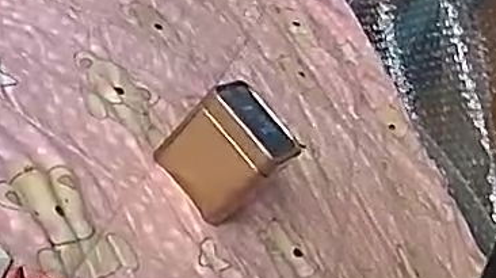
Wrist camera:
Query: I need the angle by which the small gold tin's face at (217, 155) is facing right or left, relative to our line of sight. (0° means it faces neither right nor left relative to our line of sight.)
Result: 19 degrees left
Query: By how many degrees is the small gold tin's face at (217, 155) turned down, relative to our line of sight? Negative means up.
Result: 9
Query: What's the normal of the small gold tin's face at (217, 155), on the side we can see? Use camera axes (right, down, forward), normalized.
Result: (-0.28, 0.13, -0.95)
